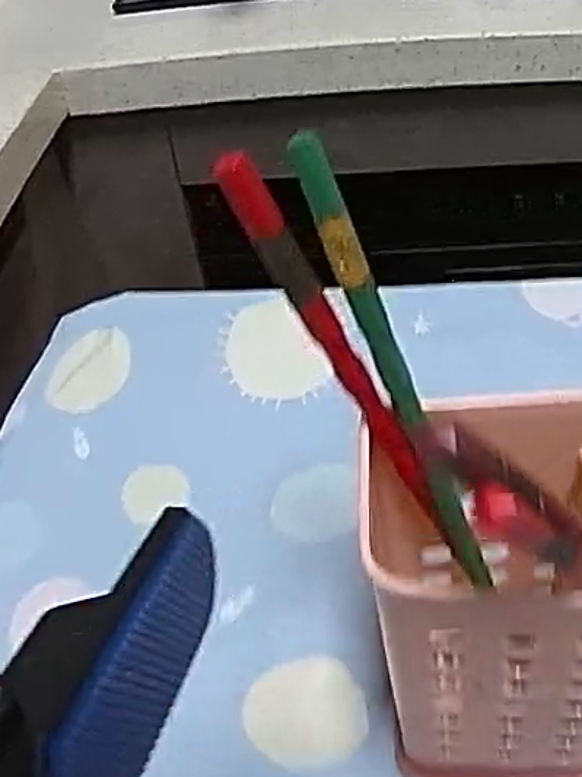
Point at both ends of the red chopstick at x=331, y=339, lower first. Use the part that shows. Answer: x=442, y=522 and x=224, y=153
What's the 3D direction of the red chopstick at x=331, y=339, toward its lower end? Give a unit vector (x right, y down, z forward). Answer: x=0.47, y=0.72, z=0.51
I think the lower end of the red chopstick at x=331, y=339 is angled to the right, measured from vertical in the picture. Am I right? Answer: Yep
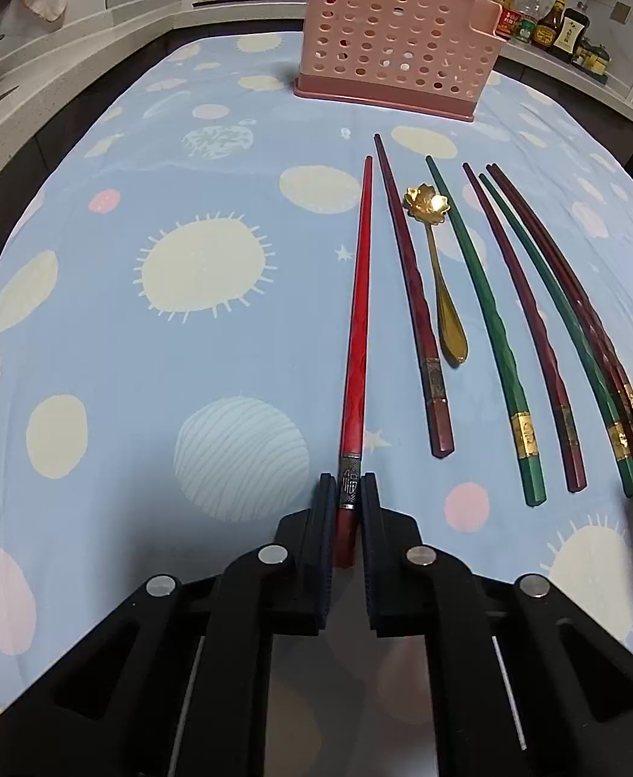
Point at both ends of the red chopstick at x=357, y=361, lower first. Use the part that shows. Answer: x=343, y=567 and x=368, y=156
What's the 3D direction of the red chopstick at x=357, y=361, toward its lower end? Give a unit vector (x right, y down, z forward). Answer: x=-0.10, y=0.90, z=-0.42
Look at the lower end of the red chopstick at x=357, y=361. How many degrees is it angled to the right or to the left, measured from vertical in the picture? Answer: 3° left
